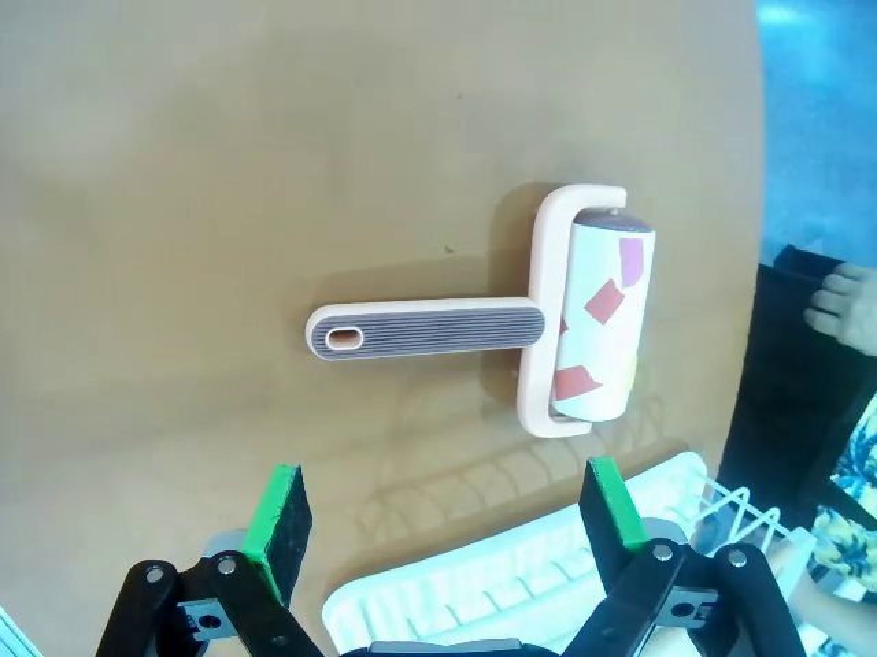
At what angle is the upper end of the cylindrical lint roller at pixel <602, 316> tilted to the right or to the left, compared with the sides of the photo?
8° to the right
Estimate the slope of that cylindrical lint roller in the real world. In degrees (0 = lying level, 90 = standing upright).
0°
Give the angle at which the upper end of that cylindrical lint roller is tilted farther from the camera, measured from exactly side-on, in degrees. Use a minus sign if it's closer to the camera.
-16
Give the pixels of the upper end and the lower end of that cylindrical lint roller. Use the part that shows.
<614, 212> and <585, 420>
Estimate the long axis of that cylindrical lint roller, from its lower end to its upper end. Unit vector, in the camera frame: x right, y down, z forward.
(0.04, -0.95, -0.31)
